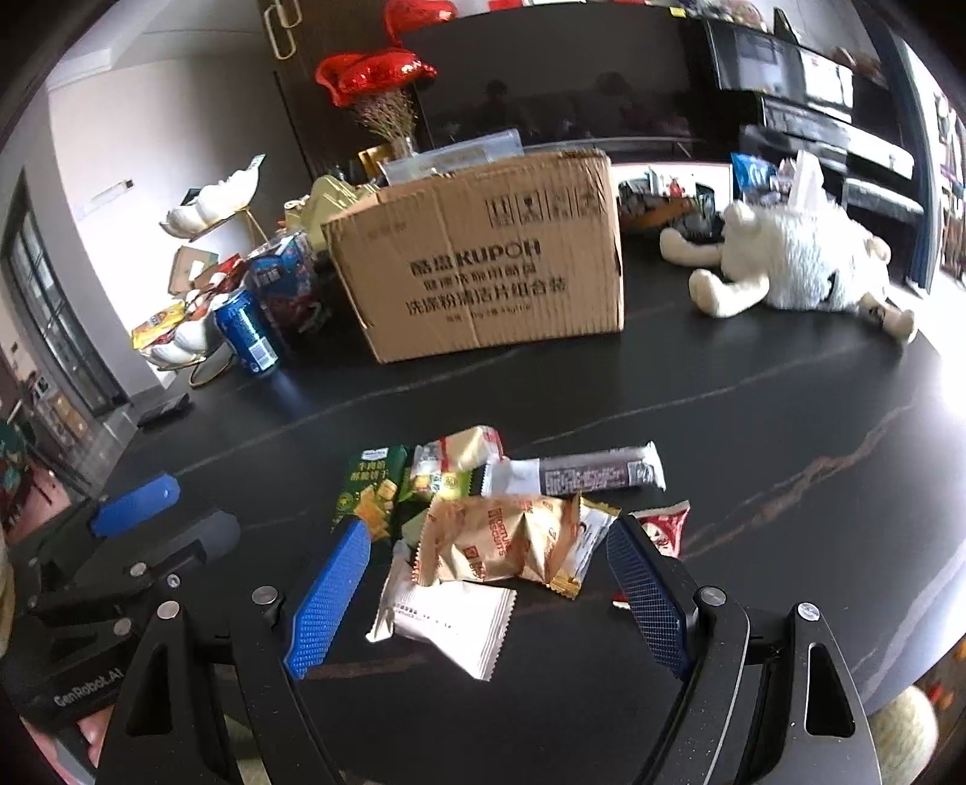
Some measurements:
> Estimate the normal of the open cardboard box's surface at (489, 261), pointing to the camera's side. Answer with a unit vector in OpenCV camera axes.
x=-0.09, y=0.67, z=-0.74
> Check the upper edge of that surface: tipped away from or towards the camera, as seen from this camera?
Towards.
